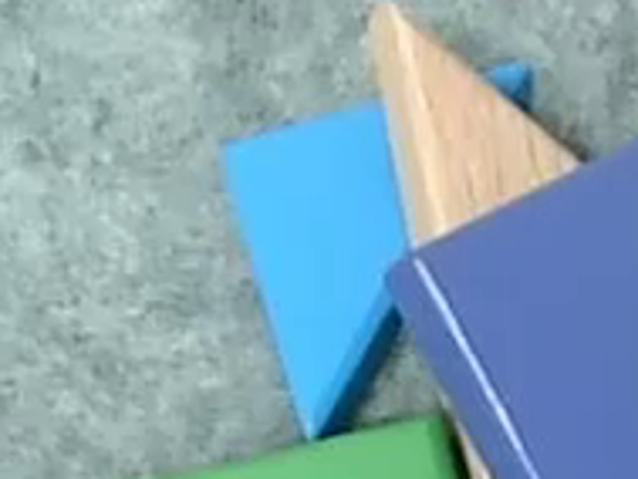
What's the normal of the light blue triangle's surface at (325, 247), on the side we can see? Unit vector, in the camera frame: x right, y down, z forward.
x=-0.23, y=-0.40, z=-0.89
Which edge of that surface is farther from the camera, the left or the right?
left
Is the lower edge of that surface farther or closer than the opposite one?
closer
